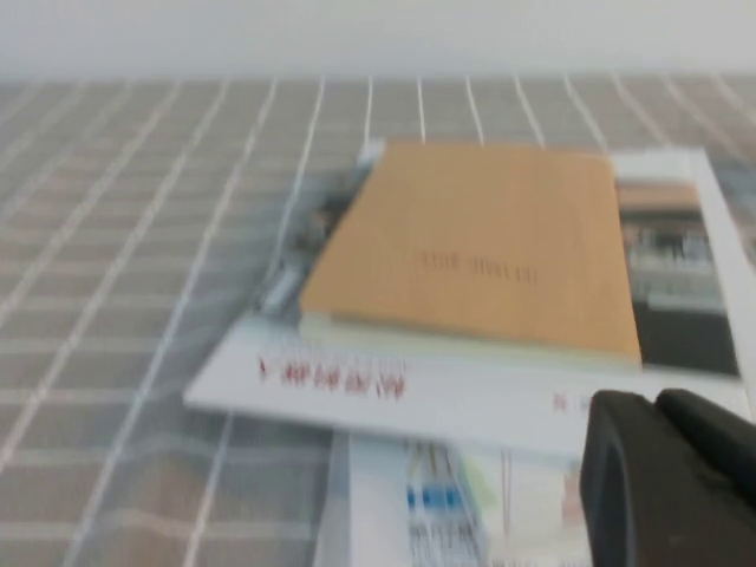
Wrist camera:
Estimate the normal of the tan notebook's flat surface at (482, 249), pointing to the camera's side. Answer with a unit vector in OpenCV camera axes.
[0.01, -0.83, -0.56]
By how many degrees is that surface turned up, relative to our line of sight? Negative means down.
59
